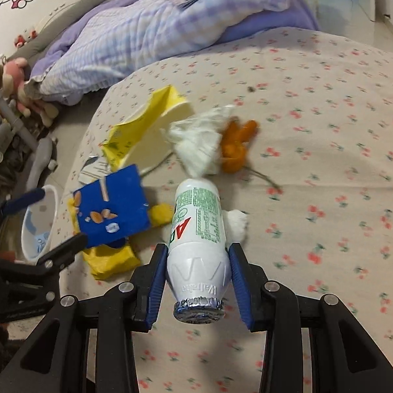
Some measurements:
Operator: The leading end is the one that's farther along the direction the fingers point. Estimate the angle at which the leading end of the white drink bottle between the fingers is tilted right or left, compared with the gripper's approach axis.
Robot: 1 degree right.
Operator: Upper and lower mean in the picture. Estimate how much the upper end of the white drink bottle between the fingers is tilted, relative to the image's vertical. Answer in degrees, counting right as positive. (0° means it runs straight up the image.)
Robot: 1
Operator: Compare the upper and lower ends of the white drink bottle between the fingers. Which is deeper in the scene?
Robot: The upper end.
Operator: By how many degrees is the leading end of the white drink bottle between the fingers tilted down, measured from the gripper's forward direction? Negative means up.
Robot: -24
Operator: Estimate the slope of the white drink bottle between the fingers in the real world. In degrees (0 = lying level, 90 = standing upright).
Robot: 27 degrees.
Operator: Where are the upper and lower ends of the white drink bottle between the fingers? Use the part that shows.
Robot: (201, 178) and (198, 324)
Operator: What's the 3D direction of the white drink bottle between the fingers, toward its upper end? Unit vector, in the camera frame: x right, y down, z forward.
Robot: [0.03, -0.62, 0.78]
